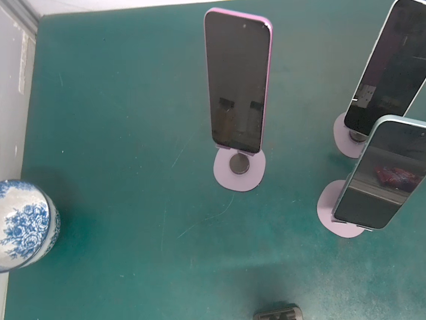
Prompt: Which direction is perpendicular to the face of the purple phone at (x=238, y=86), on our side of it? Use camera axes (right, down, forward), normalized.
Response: x=-0.36, y=0.62, z=-0.70

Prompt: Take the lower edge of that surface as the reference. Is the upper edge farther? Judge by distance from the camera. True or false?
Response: False.

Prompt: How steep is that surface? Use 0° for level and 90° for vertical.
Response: 65 degrees.

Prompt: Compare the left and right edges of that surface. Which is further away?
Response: The left edge.

